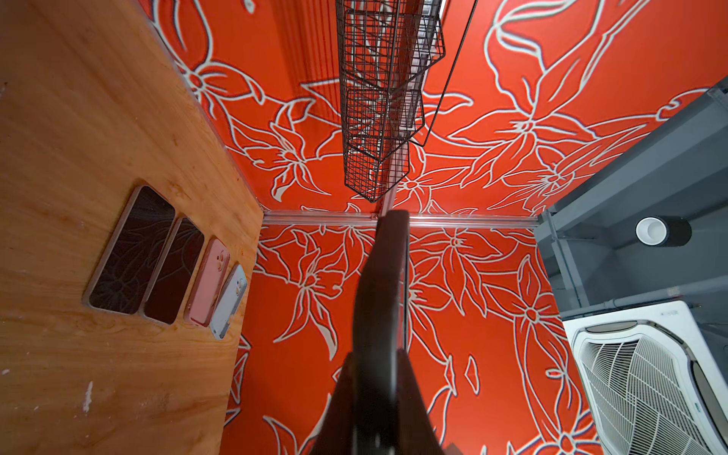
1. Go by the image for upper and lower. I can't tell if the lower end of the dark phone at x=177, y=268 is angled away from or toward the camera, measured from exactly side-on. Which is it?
toward the camera
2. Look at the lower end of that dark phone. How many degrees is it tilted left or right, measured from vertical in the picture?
22° left
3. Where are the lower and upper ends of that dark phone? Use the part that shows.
x=155, y=323 and x=196, y=220
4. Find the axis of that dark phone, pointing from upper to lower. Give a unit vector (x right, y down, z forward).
[-0.02, 0.87, -0.50]
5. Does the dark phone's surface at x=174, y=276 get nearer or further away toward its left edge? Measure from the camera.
nearer
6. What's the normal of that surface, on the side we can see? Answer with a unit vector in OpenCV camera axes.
[1.00, 0.02, 0.01]
